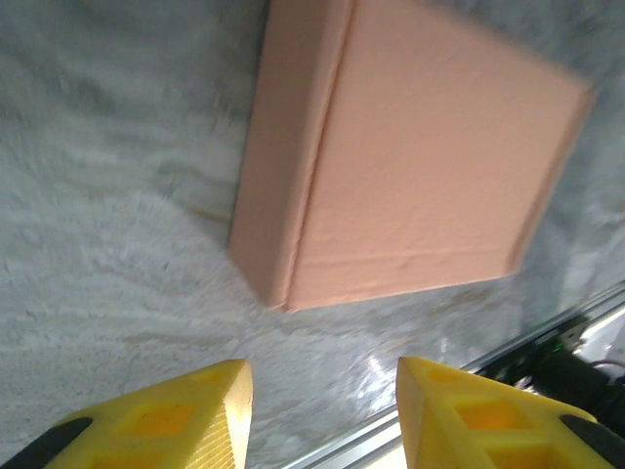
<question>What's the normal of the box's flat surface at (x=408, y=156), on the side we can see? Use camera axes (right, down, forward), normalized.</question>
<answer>[0.52, 0.41, -0.75]</answer>
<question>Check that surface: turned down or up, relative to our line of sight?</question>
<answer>down</answer>
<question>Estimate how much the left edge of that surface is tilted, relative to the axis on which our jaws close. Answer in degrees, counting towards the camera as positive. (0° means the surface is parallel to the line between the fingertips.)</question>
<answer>33</answer>
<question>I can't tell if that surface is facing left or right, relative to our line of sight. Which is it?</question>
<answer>right</answer>
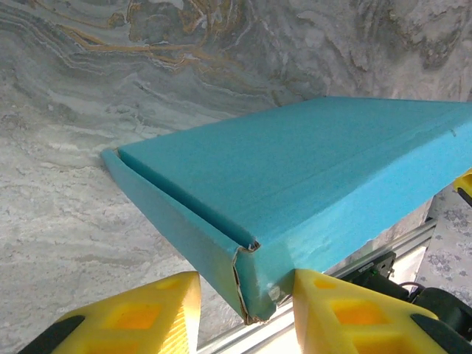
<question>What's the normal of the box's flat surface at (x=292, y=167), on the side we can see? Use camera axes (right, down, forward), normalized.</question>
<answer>[-0.11, -0.91, -0.40]</answer>
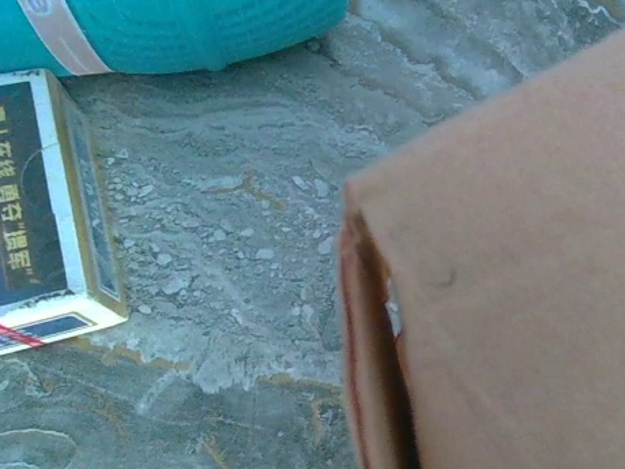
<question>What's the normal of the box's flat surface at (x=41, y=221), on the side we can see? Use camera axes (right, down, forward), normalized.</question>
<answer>[-0.05, -0.42, -0.91]</answer>
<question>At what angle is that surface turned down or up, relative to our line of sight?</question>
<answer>27° up</answer>
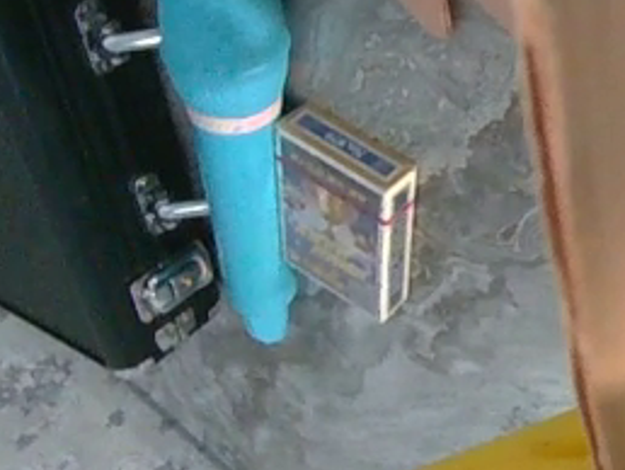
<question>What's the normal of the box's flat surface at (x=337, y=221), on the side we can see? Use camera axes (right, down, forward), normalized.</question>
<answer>[-0.68, 0.58, -0.45]</answer>
